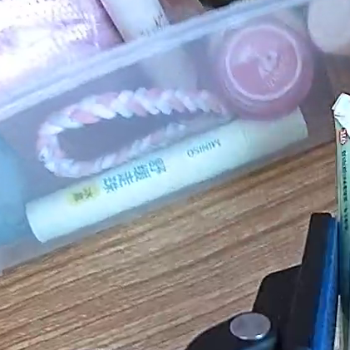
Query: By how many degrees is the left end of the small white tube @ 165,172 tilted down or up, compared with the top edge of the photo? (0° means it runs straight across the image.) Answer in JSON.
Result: {"direction": "down", "degrees": 21}
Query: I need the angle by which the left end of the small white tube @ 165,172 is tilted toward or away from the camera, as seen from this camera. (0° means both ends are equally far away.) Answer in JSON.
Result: {"direction": "away", "degrees": 5}
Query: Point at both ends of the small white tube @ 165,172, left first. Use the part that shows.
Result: 29,226 and 304,119
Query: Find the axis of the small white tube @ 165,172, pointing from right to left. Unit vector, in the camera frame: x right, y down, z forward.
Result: [-0.93, 0.36, 0.06]
